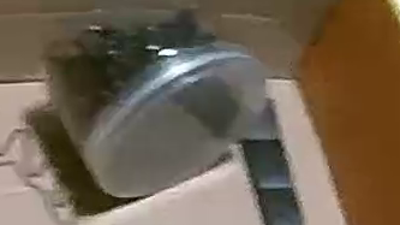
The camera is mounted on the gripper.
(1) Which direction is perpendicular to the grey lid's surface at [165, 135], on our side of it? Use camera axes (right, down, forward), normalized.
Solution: [0.44, 0.72, -0.53]
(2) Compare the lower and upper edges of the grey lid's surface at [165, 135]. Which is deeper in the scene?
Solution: lower
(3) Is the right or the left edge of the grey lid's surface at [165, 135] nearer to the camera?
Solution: left
